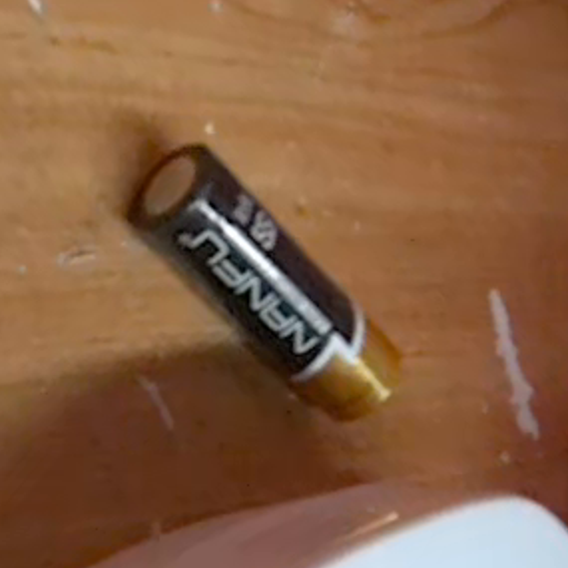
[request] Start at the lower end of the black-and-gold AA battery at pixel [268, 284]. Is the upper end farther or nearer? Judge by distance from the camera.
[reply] nearer
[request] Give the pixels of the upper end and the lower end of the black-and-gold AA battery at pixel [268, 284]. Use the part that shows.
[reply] [158, 164] and [380, 406]
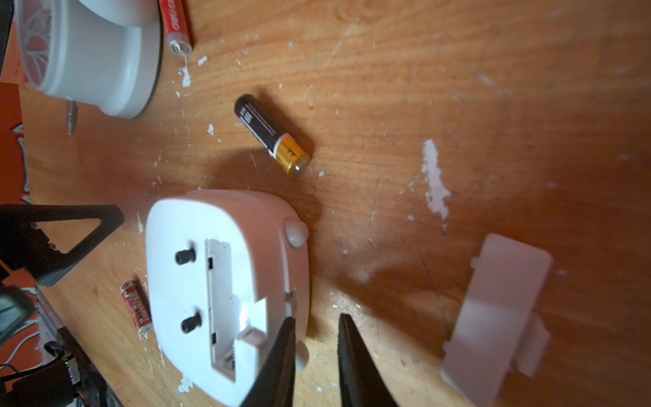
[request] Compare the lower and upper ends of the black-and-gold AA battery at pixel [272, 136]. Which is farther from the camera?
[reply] upper
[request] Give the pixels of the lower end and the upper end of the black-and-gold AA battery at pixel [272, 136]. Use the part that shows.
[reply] [302, 170] and [239, 97]
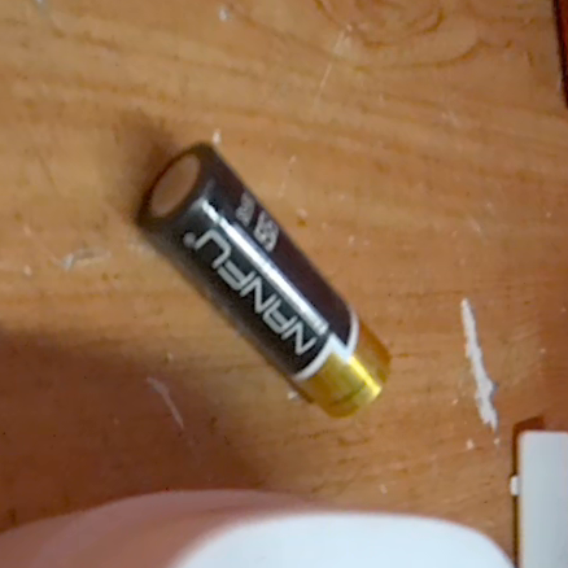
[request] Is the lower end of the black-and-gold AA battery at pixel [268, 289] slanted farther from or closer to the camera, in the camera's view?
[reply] farther
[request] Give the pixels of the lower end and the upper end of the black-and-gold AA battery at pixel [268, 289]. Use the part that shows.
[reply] [371, 402] and [162, 172]
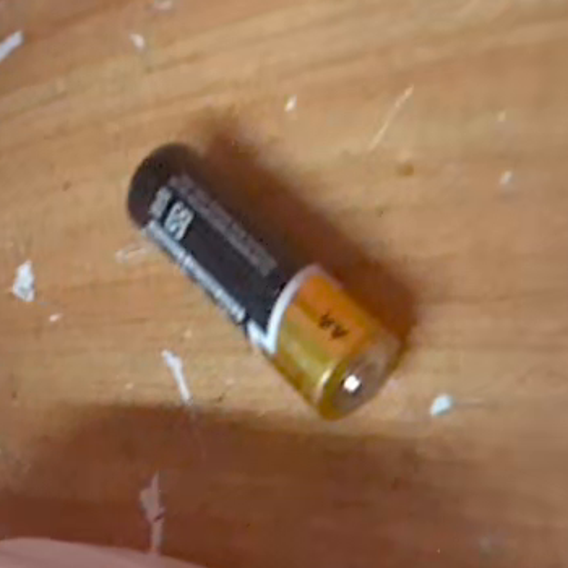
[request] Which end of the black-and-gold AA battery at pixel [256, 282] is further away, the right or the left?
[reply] left
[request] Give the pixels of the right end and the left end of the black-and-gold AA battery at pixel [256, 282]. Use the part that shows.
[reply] [374, 394] and [137, 169]
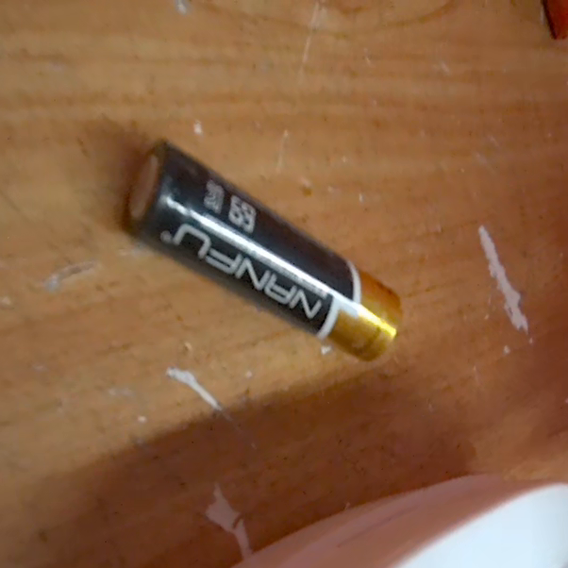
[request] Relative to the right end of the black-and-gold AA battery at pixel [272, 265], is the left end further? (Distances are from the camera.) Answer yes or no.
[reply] no
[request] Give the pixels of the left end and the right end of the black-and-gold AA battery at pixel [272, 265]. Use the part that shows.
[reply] [134, 184] and [394, 336]
